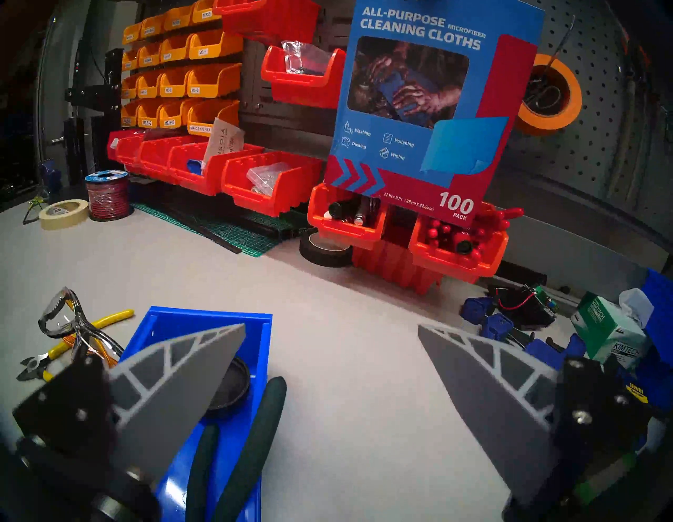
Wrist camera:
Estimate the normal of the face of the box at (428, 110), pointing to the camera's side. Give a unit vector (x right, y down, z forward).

[-0.36, 0.47, -0.81]

